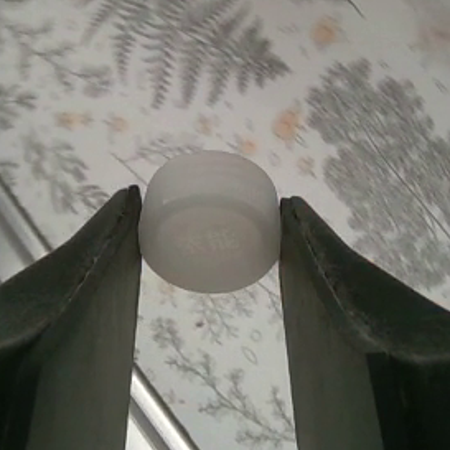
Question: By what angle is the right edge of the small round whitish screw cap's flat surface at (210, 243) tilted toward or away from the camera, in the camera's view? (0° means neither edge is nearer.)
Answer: 0 deg

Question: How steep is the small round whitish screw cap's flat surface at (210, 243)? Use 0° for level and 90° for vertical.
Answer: 40 deg

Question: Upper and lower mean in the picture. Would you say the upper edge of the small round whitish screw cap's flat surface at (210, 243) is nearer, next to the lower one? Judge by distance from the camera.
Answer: Yes

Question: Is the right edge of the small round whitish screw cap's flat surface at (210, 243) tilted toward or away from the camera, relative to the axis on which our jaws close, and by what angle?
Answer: Away from the camera by 1 deg

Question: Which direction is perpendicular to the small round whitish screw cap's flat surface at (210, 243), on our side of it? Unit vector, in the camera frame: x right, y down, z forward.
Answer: x=0.02, y=0.54, z=-0.84

